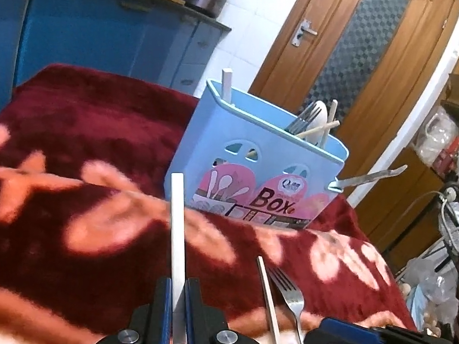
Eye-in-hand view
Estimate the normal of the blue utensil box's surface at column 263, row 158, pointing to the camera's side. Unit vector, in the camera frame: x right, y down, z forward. [0.19, 0.60, -0.77]
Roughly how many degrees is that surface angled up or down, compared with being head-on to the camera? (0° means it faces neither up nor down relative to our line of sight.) 36° down
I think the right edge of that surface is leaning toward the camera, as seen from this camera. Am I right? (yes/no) no
